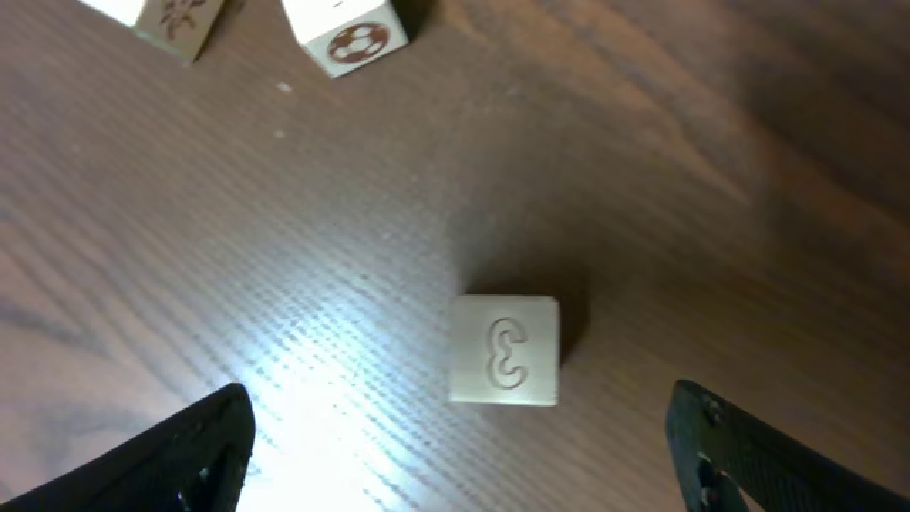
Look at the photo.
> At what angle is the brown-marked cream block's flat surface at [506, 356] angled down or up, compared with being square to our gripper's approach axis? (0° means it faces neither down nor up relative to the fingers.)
Up by 28°
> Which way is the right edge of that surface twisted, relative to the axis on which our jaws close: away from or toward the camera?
Toward
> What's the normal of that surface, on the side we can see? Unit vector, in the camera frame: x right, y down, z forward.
[-0.16, -0.06, -0.98]
